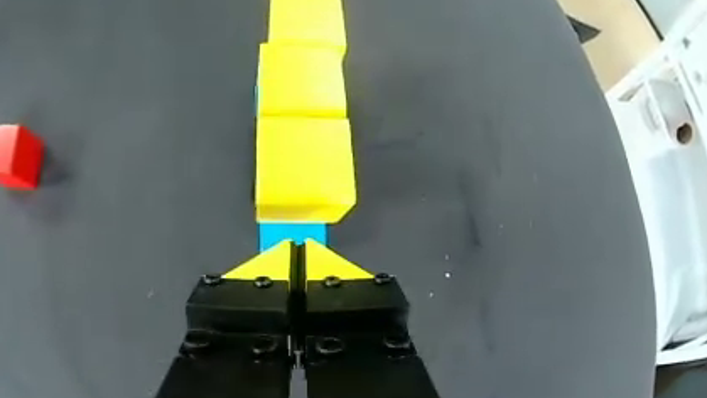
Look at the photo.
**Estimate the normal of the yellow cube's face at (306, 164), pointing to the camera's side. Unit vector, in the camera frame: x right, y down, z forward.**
x=0.24, y=-0.24, z=-0.94

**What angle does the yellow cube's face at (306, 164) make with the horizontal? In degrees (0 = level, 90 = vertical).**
1 degree

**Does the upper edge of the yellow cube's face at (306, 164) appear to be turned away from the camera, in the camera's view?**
yes

